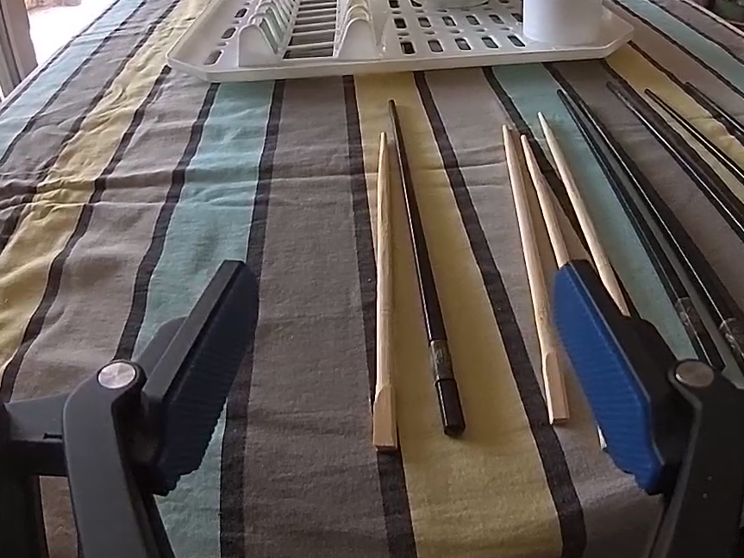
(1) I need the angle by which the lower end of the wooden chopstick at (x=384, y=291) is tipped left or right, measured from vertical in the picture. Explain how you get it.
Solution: Ends: lower (x=385, y=450); upper (x=384, y=131)
Result: 0°
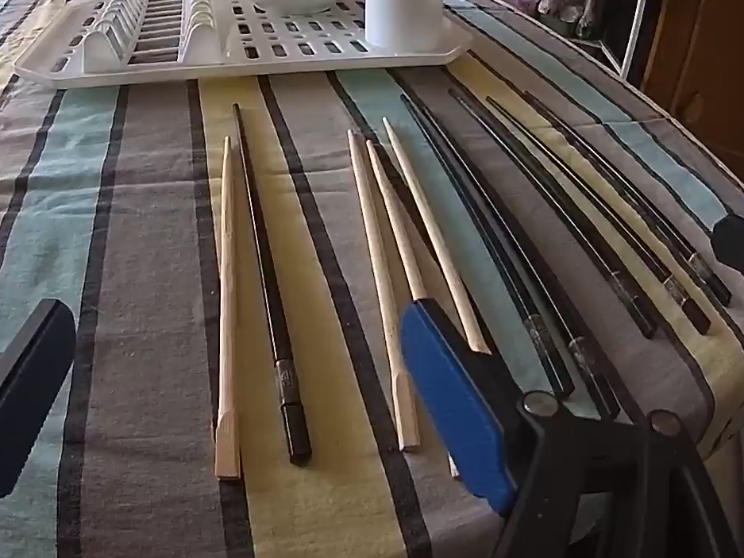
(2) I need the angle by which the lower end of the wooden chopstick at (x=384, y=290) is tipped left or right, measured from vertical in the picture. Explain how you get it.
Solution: Ends: lower (x=409, y=449); upper (x=350, y=131)
Result: right by 11°
